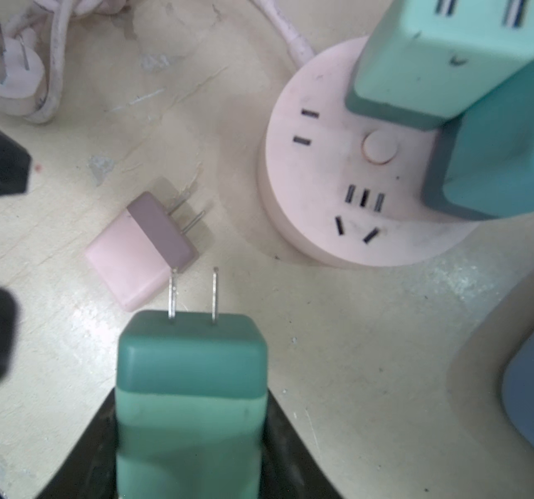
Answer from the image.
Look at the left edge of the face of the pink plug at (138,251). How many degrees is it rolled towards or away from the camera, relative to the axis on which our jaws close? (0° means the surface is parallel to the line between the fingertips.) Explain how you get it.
Normal (right, down, forward): x=0.13, y=-0.05, z=-0.99
Line between the fingertips: x=0.96, y=0.00, z=0.28
Result: 9° away
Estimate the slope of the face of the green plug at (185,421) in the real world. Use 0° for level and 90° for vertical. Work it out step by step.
Normal (right, down, forward): x=0.26, y=0.04, z=-0.97
Up: x=0.15, y=-0.07, z=-0.99
Result: 9°
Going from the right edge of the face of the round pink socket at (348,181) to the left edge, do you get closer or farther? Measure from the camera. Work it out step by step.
Normal (right, down, forward): x=0.14, y=-0.06, z=-0.99
Result: Closer
